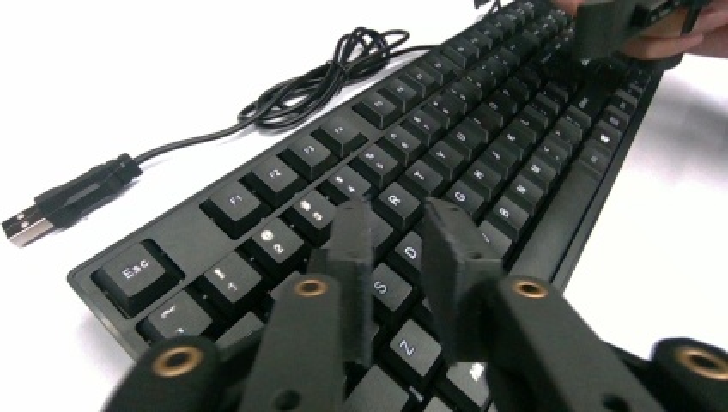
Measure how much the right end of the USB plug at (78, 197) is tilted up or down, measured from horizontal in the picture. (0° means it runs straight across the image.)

Up by 31°

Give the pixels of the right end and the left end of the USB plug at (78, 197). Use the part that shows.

(136, 162) and (8, 238)

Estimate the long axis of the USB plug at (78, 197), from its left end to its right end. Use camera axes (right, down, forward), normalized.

[0.64, -0.61, 0.47]

